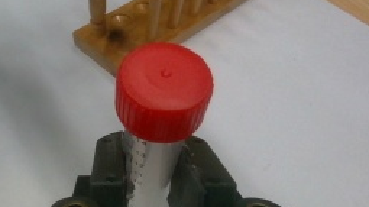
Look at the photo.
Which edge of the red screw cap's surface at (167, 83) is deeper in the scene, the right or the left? Right.
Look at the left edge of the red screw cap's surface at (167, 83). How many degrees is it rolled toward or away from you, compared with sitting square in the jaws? Toward by 1°.
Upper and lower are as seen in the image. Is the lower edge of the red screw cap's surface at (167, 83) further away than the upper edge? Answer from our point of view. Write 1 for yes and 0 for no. 0
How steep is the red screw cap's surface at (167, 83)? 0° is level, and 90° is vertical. 6°.
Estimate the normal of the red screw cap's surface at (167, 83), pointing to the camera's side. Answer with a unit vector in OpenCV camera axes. (0.20, -0.57, -0.80)
